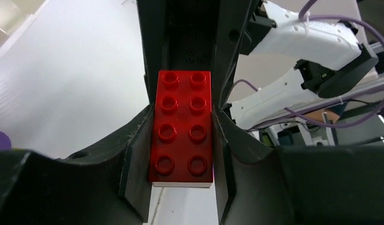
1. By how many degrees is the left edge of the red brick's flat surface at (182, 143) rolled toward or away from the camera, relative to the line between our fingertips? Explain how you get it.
Normal (right, down, forward): x=0.00, y=-0.44, z=-0.90
Line between the fingertips: x=1.00, y=-0.01, z=-0.01
Result: 1 deg toward the camera
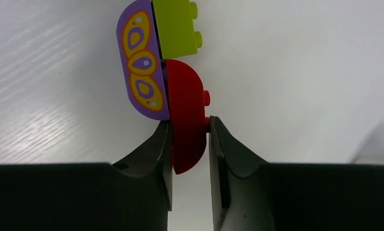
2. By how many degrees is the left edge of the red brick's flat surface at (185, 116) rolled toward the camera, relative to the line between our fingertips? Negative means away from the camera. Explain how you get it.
Normal (right, down, forward): x=0.21, y=0.27, z=-0.94
Line between the fingertips: x=1.00, y=-0.01, z=-0.01
Result: 13
